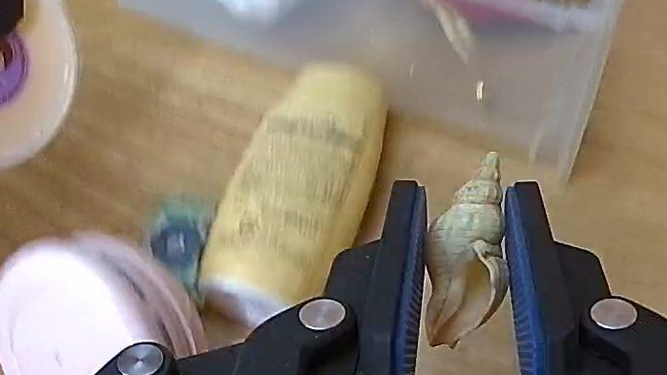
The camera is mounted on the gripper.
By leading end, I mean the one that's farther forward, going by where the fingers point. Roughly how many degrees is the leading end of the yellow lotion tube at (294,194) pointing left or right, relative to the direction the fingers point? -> 13° right
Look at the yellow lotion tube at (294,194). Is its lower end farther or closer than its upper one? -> closer
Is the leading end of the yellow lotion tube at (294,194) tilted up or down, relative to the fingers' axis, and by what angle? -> 24° up
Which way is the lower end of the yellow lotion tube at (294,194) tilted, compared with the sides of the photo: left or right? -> left
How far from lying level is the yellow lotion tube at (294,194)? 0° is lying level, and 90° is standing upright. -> 1°
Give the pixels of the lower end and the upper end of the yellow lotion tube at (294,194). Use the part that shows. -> (234,319) and (358,69)
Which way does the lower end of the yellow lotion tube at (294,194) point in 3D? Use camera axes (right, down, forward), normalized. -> x=-0.35, y=0.76, z=-0.54
